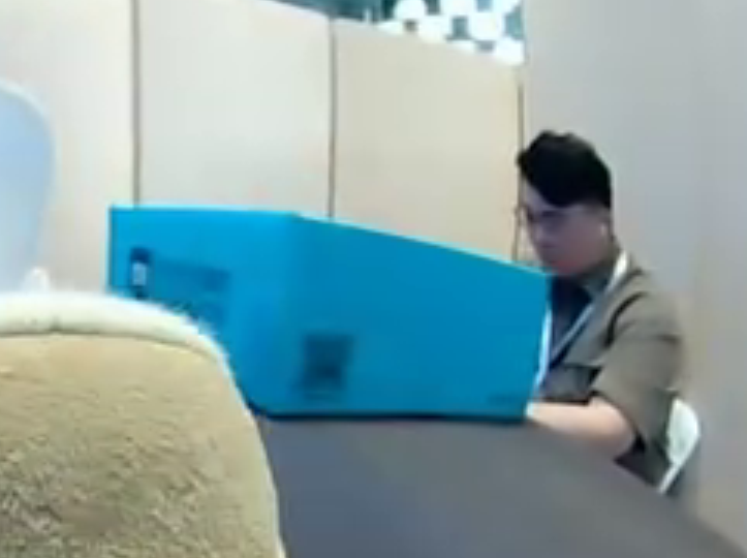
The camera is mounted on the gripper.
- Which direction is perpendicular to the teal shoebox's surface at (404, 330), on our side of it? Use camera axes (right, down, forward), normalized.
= (0.64, 0.14, -0.75)
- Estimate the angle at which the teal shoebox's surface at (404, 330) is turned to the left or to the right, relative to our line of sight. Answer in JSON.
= {"direction": "right", "degrees": 43}
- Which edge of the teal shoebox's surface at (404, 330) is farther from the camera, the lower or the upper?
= Lower
